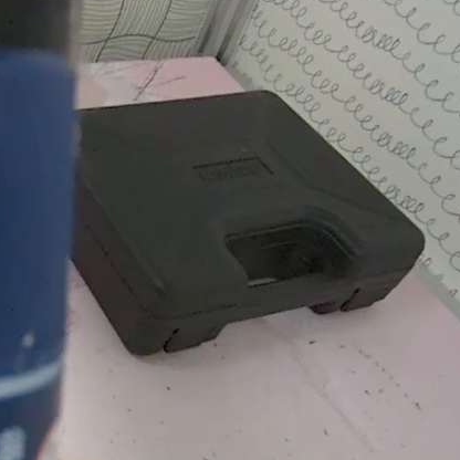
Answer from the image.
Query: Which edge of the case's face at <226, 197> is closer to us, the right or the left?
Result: Left
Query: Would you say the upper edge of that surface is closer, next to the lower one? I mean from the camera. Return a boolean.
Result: False
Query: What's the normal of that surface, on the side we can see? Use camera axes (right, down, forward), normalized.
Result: [0.39, -0.73, -0.57]
